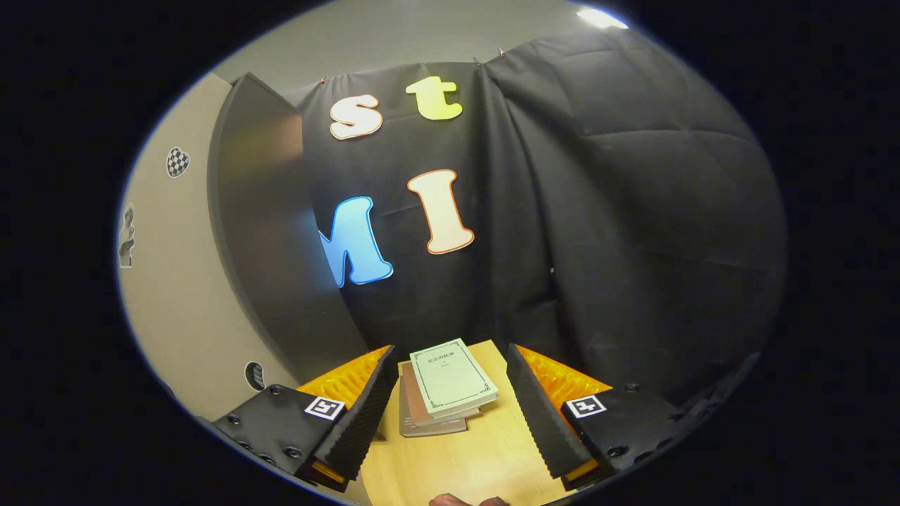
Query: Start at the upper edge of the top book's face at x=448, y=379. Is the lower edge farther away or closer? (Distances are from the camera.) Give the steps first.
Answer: Normal (right, down, forward): (-0.20, -0.94, -0.27)
Result: closer
